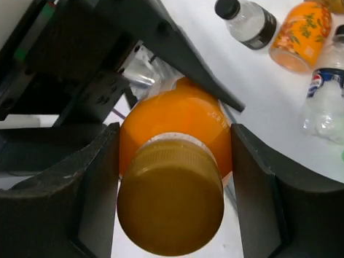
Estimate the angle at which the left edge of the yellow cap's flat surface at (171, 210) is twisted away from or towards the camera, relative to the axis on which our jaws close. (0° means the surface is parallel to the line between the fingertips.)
0 degrees.

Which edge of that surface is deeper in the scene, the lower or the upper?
Lower.

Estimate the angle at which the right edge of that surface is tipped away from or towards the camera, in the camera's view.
2 degrees towards.

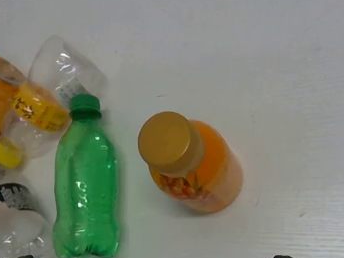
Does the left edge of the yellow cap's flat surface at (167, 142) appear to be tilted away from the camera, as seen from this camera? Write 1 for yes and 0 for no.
1

